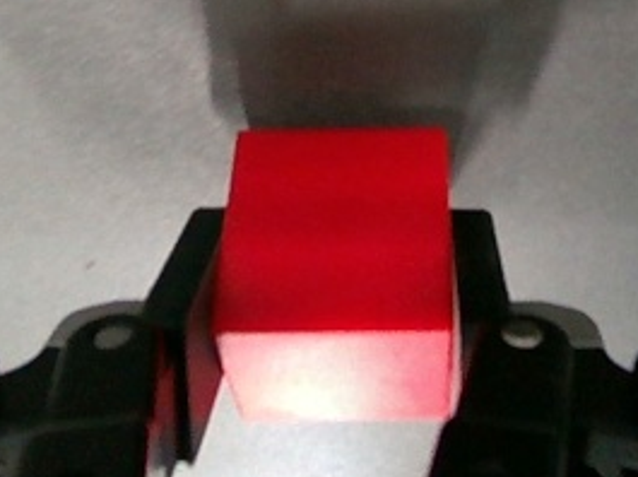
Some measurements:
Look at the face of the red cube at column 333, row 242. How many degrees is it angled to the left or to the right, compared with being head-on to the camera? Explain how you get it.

Normal (right, down, forward): [-0.07, -0.41, -0.91]
Result: Left by 4°

